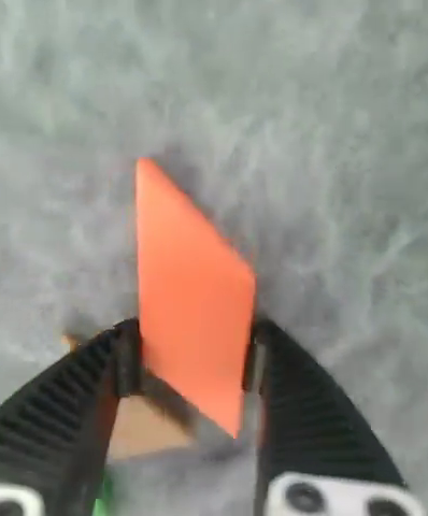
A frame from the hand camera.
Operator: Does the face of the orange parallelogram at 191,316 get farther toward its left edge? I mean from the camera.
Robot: yes
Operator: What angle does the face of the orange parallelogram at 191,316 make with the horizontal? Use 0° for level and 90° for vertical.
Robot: 13°
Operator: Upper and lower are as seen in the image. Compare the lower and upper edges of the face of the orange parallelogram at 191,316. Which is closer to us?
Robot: the upper edge
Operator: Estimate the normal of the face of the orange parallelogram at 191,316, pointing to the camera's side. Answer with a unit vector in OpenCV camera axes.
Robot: x=-0.17, y=0.40, z=-0.90
